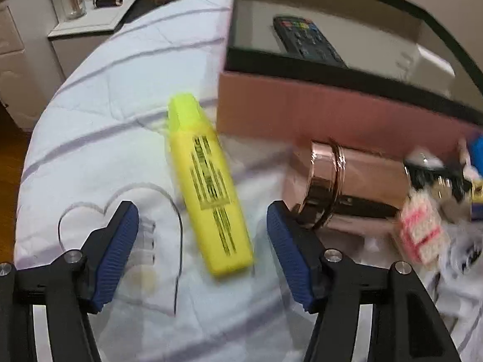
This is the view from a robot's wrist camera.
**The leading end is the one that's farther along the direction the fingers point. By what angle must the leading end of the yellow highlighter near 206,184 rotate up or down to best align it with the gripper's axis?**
turn it 46° down

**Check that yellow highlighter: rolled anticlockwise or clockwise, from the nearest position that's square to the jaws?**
anticlockwise

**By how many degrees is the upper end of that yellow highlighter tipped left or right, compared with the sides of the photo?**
16° left

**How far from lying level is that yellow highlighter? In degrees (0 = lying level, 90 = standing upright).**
8°

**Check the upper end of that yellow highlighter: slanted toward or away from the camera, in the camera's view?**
away

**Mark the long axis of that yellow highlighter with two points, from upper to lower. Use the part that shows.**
180,92 and 232,275

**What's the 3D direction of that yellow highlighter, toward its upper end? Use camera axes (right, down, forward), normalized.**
[-0.31, -0.91, 0.27]

